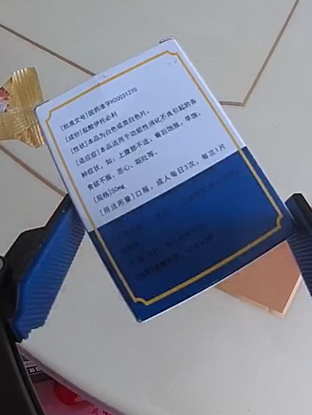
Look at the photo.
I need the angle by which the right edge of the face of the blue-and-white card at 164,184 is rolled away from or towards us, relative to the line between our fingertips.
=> 1° away from us.
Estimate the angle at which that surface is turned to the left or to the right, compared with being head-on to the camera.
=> 2° to the left.
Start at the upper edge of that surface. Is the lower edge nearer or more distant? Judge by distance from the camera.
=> Nearer.
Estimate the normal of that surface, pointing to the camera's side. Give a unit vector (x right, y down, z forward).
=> [-0.06, -0.11, -0.99]
